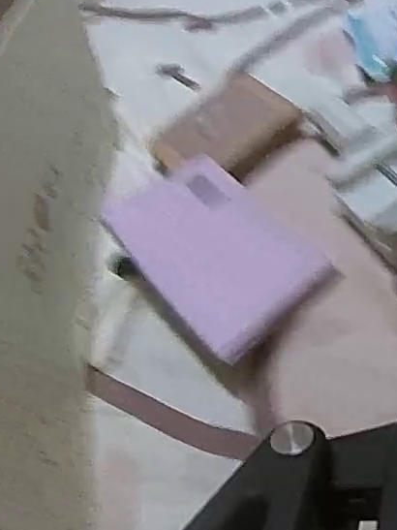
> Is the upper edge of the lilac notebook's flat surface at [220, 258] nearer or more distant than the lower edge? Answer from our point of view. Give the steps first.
Normal (right, down, forward): x=-0.16, y=-0.68, z=-0.72
Result: more distant
